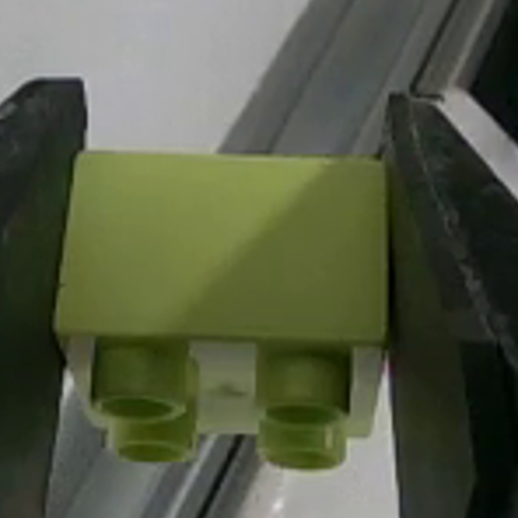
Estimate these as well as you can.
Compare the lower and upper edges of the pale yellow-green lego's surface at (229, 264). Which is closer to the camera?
The lower edge.
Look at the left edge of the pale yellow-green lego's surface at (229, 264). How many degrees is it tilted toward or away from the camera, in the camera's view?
Away from the camera by 2 degrees.
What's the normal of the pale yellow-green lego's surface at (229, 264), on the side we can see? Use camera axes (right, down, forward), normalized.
x=-0.01, y=-0.28, z=-0.96
